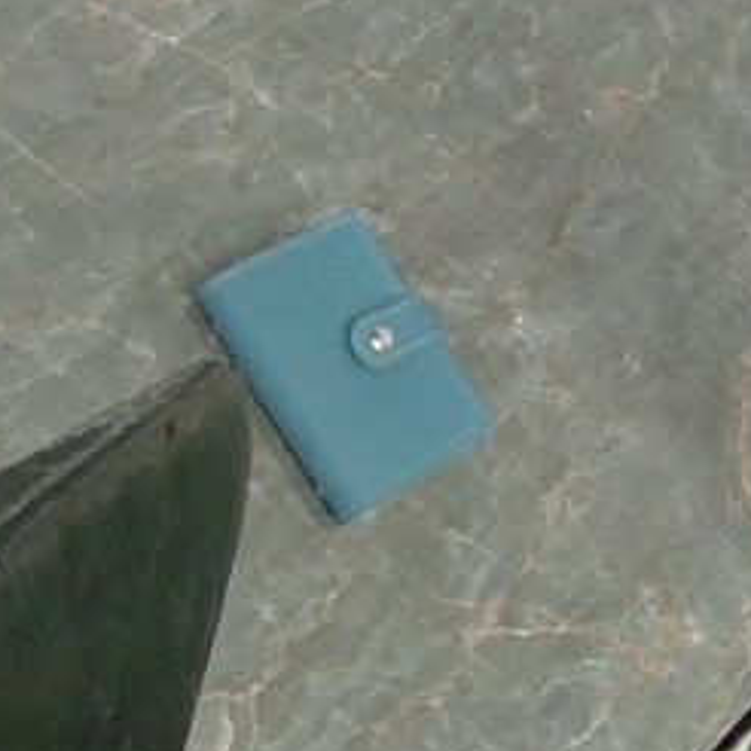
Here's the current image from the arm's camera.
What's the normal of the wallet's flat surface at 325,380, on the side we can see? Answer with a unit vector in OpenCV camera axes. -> x=0.37, y=-0.32, z=-0.87
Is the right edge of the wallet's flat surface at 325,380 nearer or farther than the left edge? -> Farther.
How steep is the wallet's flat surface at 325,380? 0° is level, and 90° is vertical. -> 4°.
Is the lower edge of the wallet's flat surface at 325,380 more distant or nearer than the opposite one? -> Nearer.
